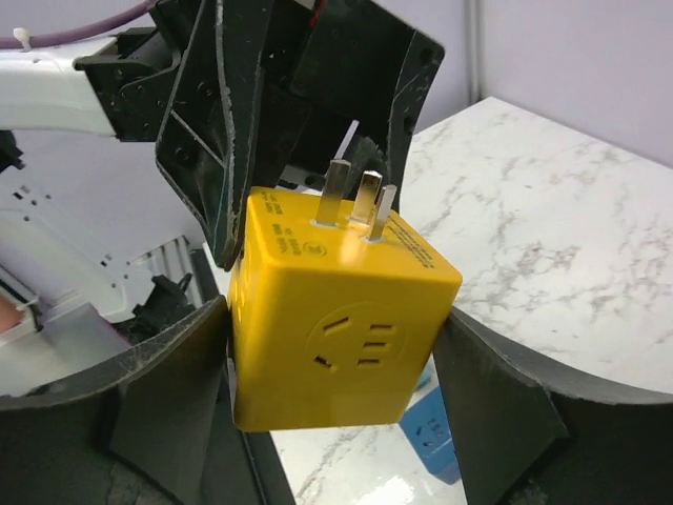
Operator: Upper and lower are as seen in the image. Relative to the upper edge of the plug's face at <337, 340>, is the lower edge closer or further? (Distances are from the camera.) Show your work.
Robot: Normal (right, down, forward): (0.26, 0.48, -0.84)
Result: further
